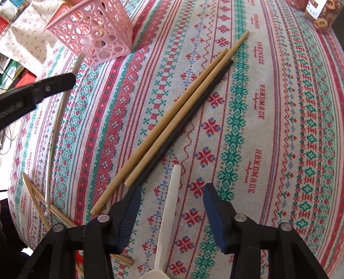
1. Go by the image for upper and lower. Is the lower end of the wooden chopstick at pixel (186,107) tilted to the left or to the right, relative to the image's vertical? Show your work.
Ends: lower (126,186); upper (248,31)
Result: Left
